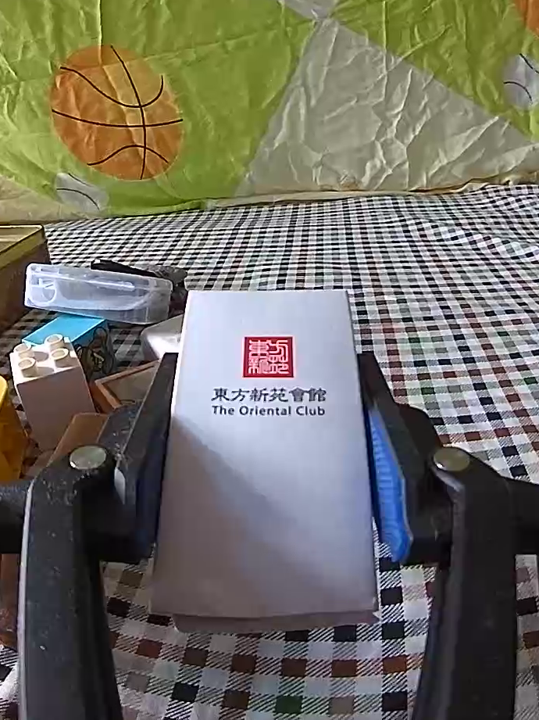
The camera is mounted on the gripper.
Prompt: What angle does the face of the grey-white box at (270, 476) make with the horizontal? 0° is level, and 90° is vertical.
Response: 28 deg

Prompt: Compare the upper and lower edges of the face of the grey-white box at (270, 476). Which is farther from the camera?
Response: Upper

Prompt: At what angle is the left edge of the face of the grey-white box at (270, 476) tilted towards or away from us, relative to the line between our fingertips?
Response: Away by 1 deg

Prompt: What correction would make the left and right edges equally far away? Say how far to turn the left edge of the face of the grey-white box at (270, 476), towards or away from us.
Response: 0 deg

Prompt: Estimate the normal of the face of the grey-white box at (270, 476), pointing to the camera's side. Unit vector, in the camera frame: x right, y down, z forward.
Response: (0.00, -0.50, -0.87)

